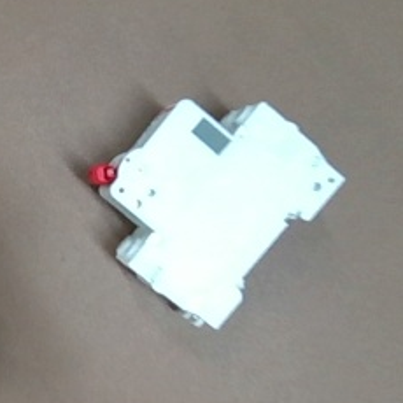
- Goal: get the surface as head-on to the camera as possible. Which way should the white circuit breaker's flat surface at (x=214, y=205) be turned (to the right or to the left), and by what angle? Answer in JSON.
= {"turn": "left", "degrees": 16}
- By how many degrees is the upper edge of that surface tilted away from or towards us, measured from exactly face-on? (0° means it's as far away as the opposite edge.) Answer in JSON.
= {"direction": "towards", "degrees": 1}
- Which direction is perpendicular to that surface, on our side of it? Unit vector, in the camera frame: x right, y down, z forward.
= x=0.26, y=0.01, z=-0.97
